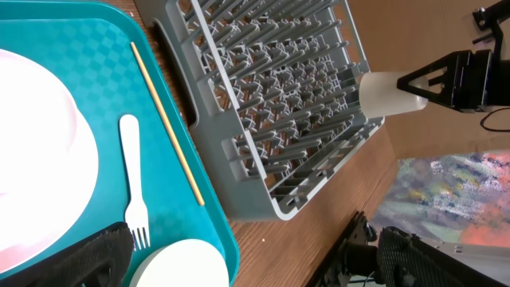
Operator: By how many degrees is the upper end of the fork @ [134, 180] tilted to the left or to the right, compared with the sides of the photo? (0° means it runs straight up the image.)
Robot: 5 degrees left
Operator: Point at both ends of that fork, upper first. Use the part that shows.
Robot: [128, 115] and [141, 249]
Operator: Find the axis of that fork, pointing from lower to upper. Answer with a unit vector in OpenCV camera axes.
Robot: x=-0.14, y=-0.98, z=0.11
